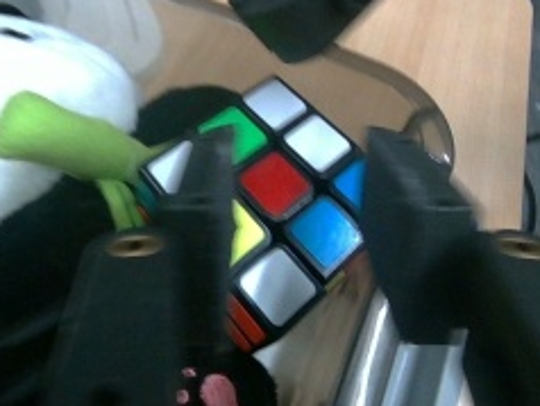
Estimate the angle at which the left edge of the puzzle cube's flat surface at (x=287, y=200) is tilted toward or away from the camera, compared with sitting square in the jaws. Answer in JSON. {"direction": "toward", "degrees": 3}
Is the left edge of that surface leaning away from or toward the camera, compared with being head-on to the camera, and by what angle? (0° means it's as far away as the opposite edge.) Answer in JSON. {"direction": "toward", "degrees": 7}
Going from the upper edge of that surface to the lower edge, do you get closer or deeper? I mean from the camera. closer
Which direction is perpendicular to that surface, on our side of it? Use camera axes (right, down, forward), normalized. [0.08, -0.46, -0.89]
